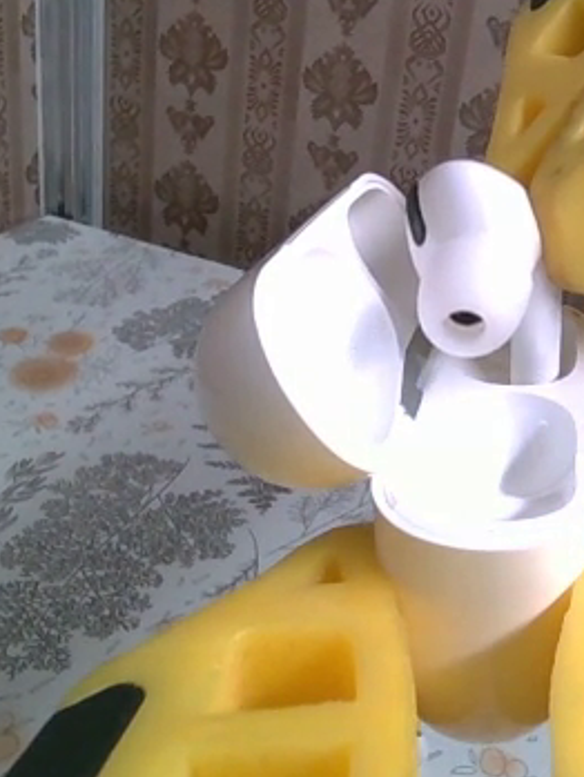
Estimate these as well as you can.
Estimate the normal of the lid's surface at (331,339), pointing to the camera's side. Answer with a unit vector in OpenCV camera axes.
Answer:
x=0.76, y=-0.44, z=-0.48
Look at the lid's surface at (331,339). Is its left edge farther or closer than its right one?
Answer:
Closer
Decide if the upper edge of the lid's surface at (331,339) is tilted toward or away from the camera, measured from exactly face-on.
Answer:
Away
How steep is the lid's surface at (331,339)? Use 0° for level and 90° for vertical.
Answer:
47 degrees
